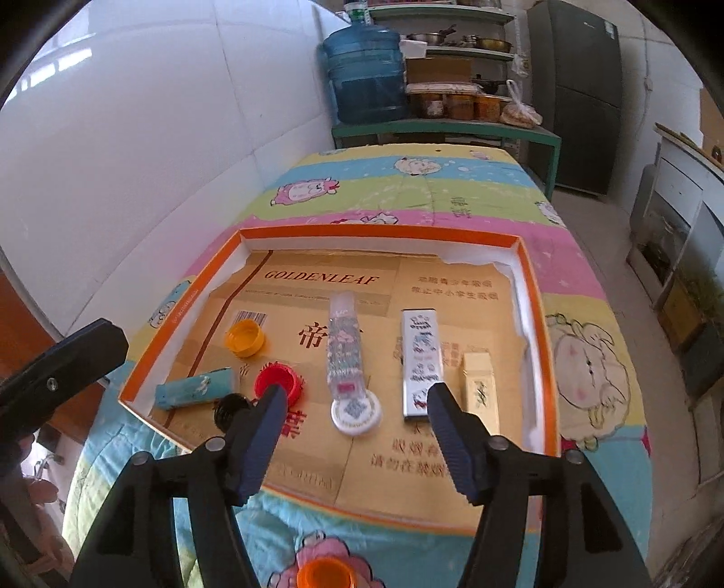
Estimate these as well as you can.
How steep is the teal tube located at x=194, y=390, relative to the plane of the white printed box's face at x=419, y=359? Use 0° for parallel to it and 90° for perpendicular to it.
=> 1°
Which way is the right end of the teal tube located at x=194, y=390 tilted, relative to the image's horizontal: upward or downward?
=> Upward
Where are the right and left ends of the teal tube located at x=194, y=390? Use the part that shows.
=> x=237, y=378 and x=153, y=401
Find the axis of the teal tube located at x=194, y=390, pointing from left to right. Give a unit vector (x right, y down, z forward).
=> [0.95, -0.30, 0.08]
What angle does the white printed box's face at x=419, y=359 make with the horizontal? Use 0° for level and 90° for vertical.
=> 4°
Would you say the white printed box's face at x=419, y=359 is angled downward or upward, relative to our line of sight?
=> Upward
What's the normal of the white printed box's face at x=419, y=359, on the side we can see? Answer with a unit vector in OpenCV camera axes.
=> [-0.13, -0.67, -0.73]
